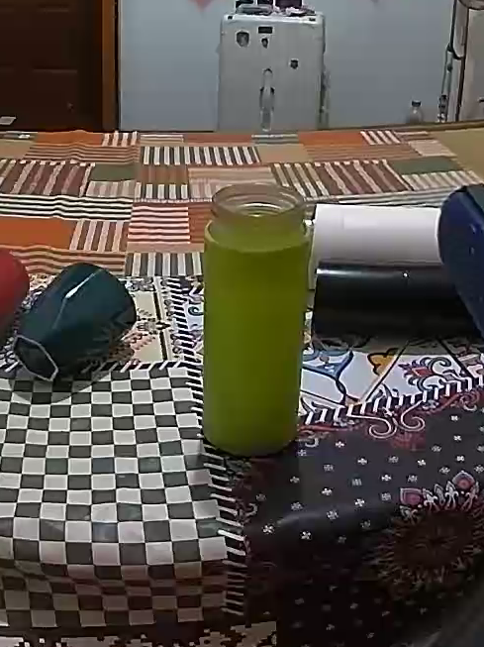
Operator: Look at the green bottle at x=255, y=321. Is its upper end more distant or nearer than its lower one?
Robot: nearer
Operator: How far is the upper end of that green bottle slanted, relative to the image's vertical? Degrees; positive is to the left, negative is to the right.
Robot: 0
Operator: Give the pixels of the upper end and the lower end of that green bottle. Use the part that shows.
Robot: x=254, y=185 and x=253, y=455
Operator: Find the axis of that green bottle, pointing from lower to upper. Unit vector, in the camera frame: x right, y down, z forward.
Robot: x=-0.01, y=-0.86, z=-0.50
